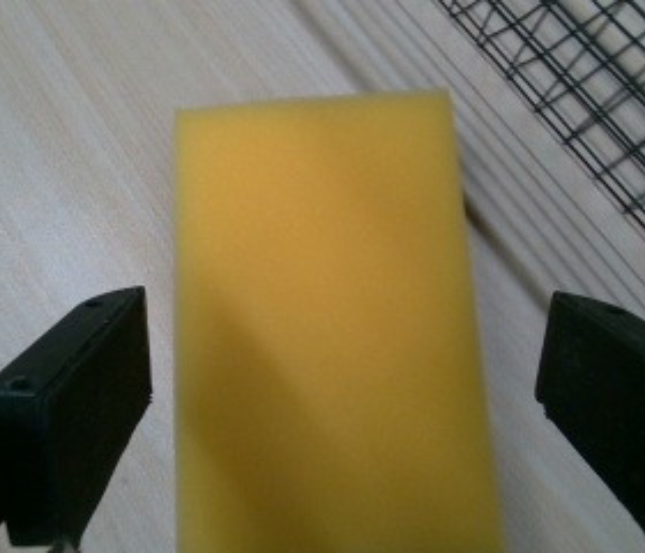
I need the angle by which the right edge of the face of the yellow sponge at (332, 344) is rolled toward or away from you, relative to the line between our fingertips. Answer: 3° toward
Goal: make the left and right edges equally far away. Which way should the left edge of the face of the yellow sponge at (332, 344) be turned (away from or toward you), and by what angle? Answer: turn it 1° away from me
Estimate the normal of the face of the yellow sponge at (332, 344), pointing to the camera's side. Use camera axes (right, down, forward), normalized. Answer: (0.00, -0.17, -0.99)
